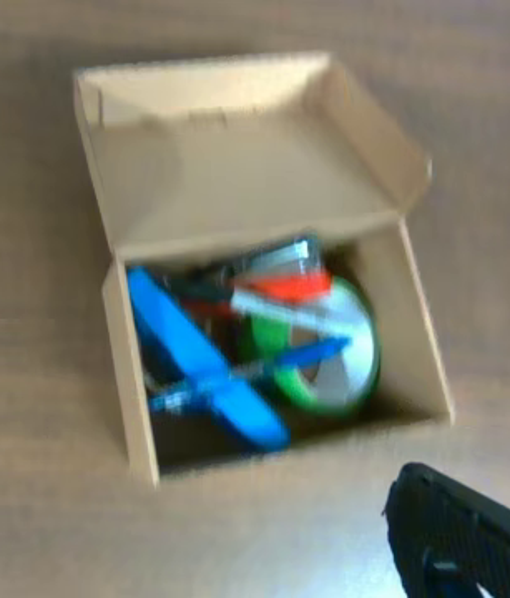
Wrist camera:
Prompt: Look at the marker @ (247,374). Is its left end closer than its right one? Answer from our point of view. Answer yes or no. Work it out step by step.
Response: Ends: left (149,405); right (350,340)
Axis, right to left (right, down, forward): x=-0.90, y=0.27, z=-0.35
Result: yes

